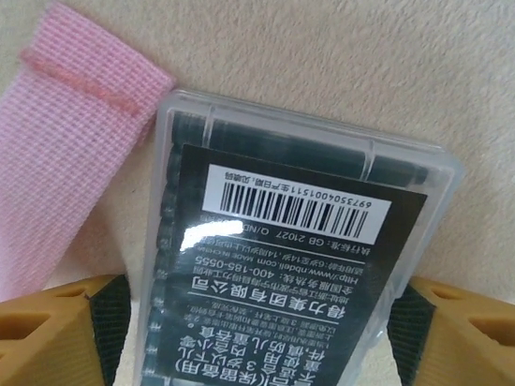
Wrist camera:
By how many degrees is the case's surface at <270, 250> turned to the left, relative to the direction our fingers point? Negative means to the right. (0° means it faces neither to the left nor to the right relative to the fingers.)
1
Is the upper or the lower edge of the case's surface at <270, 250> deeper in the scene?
lower
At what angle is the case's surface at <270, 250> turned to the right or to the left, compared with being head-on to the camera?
0°
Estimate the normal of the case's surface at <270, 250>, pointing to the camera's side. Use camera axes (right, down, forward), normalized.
x=-0.03, y=0.49, z=-0.87
